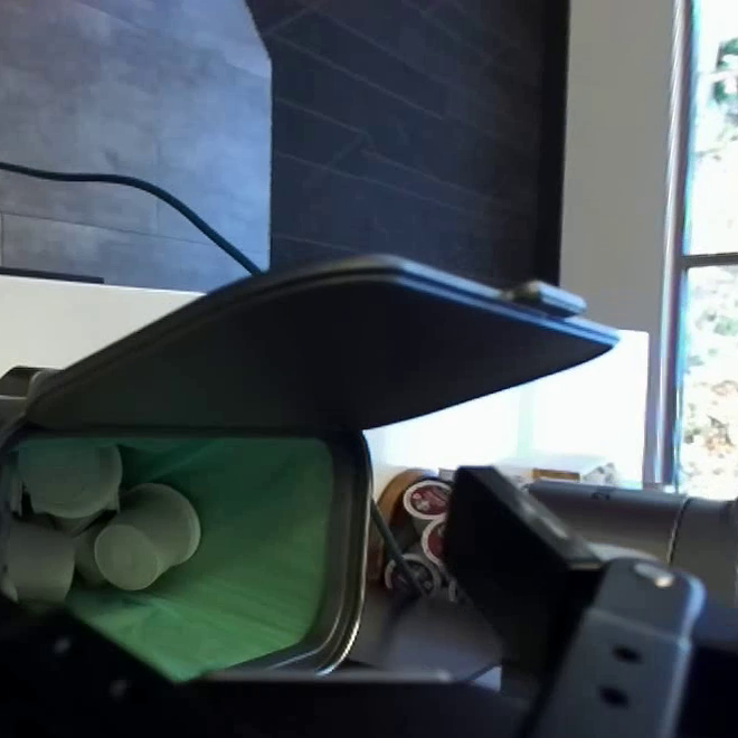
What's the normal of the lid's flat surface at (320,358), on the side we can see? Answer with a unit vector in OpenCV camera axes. (0.25, 0.95, -0.20)
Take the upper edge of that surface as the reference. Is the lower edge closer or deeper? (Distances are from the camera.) Deeper
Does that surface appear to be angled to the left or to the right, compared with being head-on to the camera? To the right
